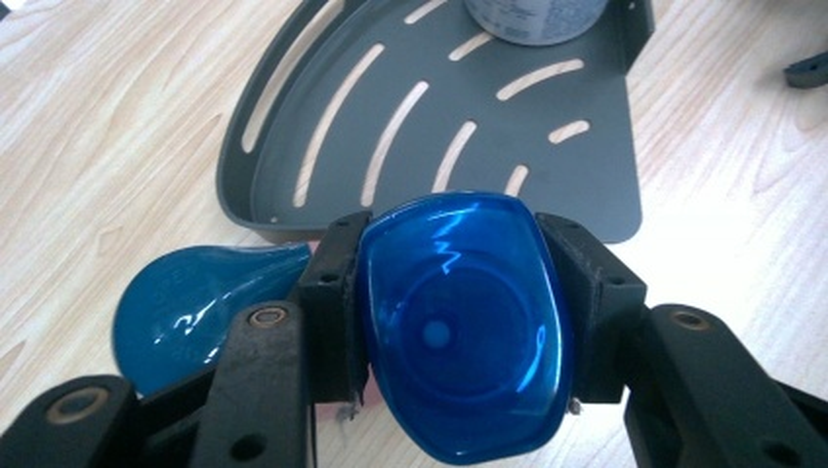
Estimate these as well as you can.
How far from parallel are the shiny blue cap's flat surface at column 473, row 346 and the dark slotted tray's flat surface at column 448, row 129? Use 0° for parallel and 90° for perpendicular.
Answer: 1°
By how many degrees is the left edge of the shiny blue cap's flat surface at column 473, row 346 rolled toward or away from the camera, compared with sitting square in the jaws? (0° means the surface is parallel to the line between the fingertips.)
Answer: 5° away
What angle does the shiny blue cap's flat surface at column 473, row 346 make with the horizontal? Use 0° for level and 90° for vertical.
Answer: 1°
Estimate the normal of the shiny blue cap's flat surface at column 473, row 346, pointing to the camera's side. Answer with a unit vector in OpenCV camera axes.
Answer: [-0.09, -0.22, -0.97]
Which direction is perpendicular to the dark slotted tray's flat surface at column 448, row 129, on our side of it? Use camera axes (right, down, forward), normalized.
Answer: [-0.09, -0.23, -0.97]
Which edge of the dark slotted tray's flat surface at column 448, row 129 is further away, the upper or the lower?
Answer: upper
